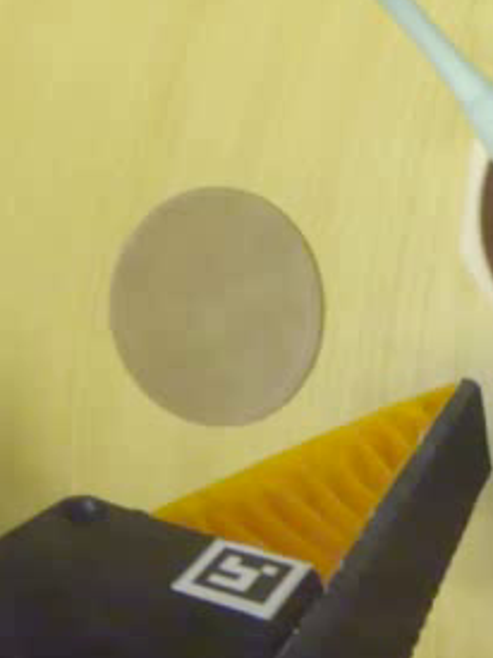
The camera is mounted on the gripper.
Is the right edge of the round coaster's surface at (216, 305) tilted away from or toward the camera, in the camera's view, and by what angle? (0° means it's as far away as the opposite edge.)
34° toward the camera
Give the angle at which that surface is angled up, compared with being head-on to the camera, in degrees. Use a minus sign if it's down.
8
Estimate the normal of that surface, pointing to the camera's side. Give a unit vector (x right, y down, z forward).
x=-0.53, y=-0.08, z=-0.85
